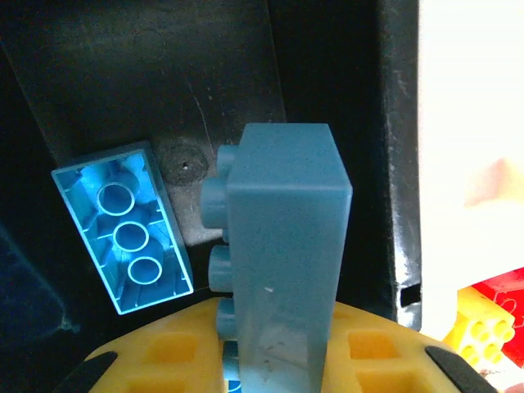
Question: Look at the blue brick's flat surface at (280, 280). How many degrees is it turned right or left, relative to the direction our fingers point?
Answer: 3° left.

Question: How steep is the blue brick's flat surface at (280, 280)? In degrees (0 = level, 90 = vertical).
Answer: 19°.

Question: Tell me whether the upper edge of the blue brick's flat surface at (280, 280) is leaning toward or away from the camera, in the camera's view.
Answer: Toward the camera.

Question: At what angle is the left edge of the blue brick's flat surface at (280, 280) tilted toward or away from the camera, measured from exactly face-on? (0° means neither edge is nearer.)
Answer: 1° away from the camera.

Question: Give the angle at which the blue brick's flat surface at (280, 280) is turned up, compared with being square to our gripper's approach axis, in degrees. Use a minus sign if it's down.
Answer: -3

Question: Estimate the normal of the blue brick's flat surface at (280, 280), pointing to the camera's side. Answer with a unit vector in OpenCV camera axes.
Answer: x=-0.06, y=0.48, z=-0.87

